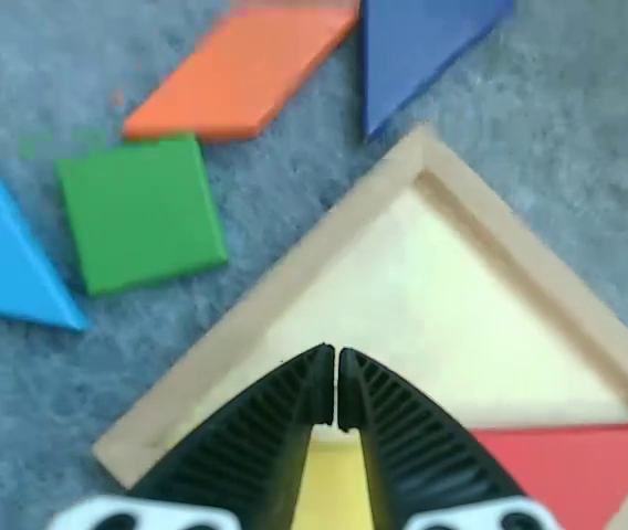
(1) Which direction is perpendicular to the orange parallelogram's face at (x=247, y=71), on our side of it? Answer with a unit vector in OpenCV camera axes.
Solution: (0.02, -0.14, -0.99)
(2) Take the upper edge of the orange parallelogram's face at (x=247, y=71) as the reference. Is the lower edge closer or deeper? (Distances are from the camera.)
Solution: closer
